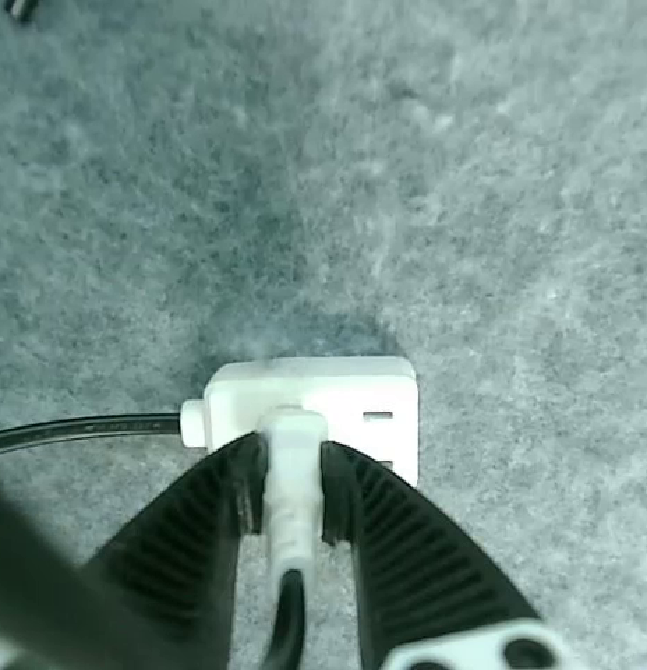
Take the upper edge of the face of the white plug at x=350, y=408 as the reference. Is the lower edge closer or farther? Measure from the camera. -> Farther
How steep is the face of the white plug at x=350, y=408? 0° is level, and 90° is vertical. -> 4 degrees
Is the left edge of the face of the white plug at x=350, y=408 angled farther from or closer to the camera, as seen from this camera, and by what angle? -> 3 degrees farther
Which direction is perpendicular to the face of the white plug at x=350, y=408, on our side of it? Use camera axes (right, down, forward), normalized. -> [-0.08, 0.30, -0.95]
